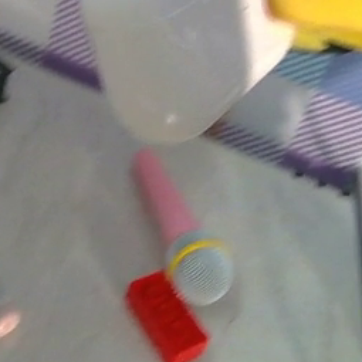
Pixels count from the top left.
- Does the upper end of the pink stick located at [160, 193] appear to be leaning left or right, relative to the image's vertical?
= left
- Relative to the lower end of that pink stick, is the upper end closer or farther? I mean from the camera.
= farther
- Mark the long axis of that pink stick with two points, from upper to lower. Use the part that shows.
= [138, 151] and [182, 237]
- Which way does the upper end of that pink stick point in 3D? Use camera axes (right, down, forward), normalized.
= (-0.34, -0.58, 0.74)
